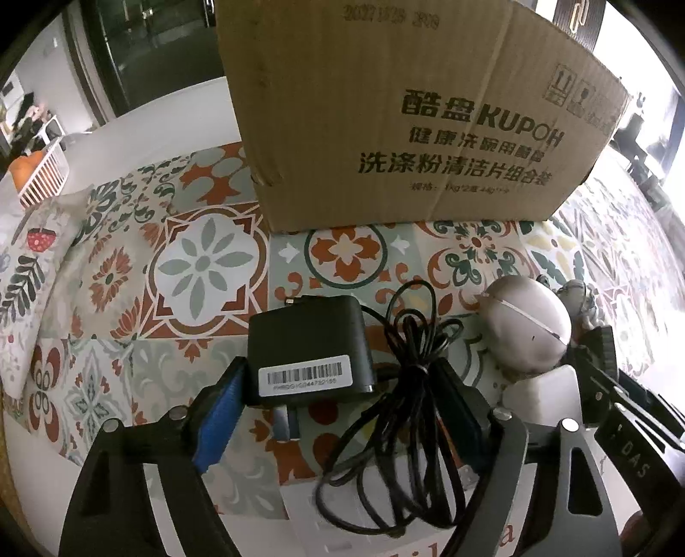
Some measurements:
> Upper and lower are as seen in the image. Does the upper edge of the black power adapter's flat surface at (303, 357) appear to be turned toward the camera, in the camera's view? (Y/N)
N
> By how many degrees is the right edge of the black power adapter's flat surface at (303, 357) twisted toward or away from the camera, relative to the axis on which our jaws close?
14° toward the camera
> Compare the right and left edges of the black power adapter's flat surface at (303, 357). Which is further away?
the left edge
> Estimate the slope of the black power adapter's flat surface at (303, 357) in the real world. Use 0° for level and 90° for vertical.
16°
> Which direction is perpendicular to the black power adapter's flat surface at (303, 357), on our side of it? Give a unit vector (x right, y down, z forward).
[-0.21, -0.57, -0.79]
